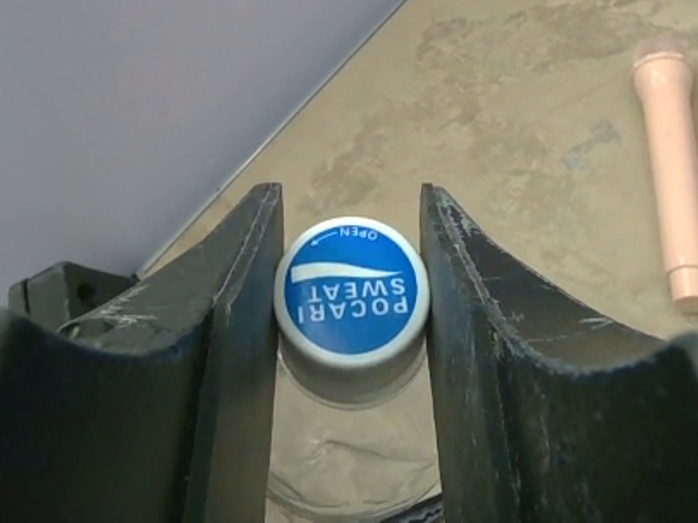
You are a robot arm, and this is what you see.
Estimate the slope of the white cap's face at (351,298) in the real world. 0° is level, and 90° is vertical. 31°
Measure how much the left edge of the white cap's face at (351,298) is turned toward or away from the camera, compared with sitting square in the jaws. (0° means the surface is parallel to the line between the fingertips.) 1° toward
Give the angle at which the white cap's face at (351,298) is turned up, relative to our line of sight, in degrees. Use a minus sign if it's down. 20
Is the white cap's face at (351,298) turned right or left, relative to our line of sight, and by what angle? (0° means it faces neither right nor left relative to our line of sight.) 0°
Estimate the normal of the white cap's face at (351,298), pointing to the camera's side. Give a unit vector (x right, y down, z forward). (-0.01, -0.39, -0.92)
